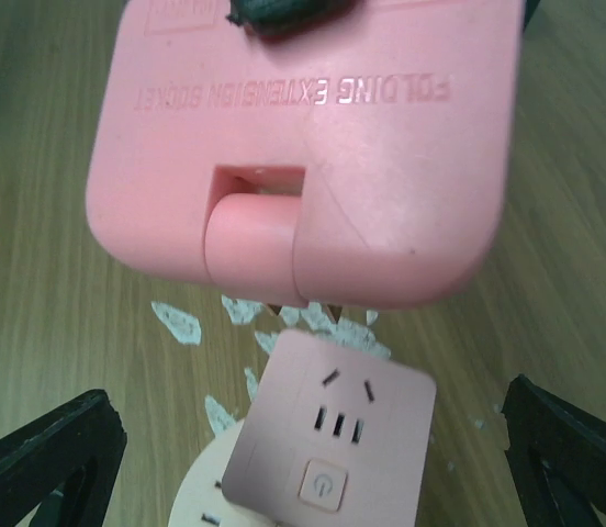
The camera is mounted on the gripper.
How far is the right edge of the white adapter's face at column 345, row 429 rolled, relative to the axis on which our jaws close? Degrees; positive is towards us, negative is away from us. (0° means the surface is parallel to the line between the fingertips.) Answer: -7
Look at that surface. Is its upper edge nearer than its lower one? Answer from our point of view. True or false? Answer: false
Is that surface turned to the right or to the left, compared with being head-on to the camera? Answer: to the right
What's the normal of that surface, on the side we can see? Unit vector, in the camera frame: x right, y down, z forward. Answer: (0.09, -0.54, -0.84)
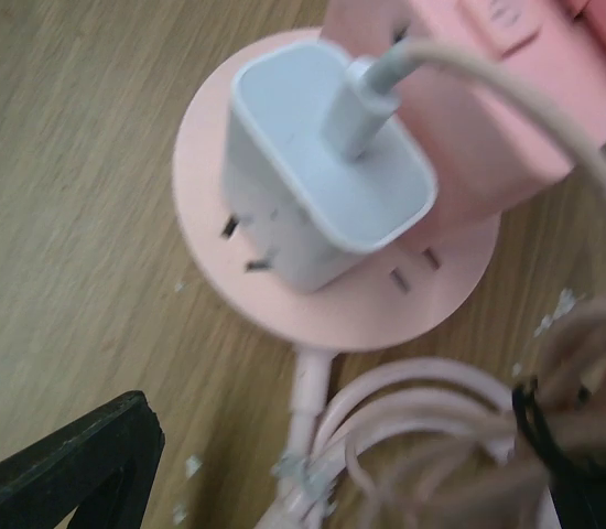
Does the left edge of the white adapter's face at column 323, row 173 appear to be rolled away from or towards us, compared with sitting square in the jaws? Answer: towards us
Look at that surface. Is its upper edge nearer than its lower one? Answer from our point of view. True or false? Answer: false
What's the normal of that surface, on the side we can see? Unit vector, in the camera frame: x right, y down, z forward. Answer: (0.15, -0.18, -0.97)
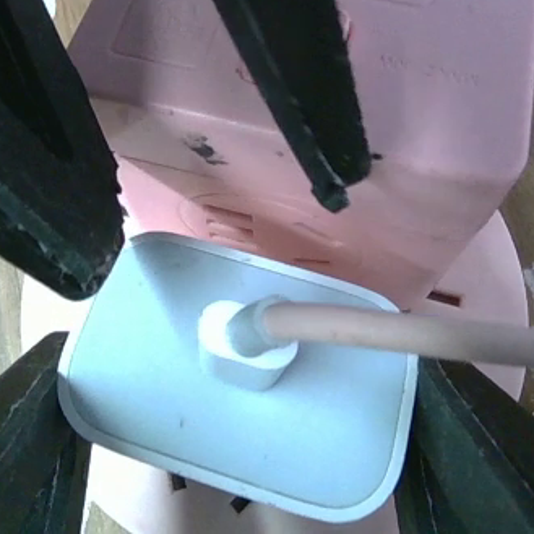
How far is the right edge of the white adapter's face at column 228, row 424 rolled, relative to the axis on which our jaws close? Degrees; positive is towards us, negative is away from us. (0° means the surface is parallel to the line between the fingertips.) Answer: 1
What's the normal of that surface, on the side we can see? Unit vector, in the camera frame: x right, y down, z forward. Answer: (0.02, -0.32, -0.95)
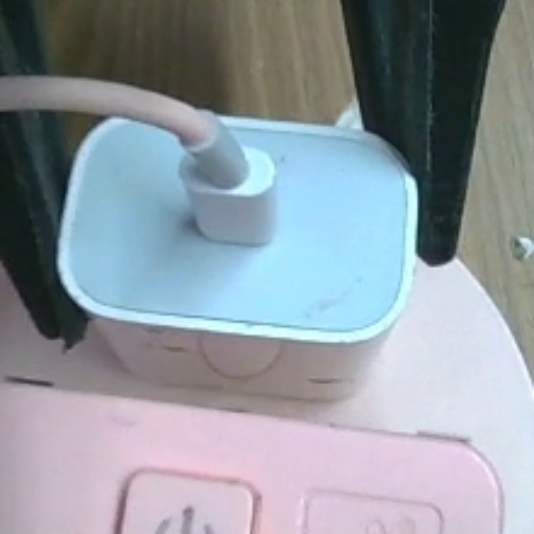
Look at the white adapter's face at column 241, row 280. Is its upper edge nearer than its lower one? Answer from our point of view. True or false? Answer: false
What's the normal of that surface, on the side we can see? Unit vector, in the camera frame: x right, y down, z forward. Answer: (0.02, -0.26, -0.96)
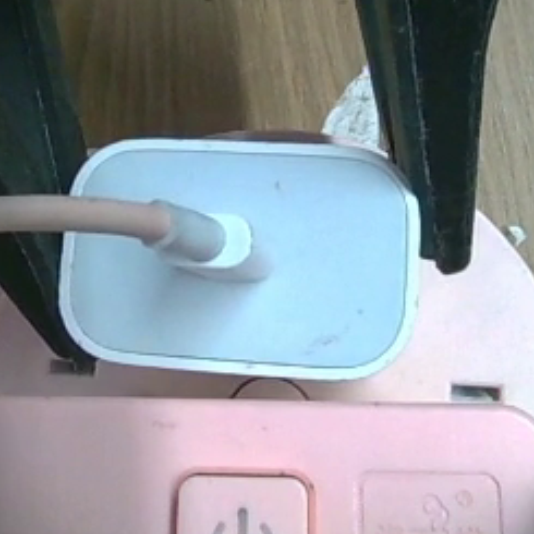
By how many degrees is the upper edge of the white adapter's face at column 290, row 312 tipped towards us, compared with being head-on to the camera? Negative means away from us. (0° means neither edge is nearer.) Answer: -3
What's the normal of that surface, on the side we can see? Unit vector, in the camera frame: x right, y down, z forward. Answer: (-0.11, -0.11, -0.99)
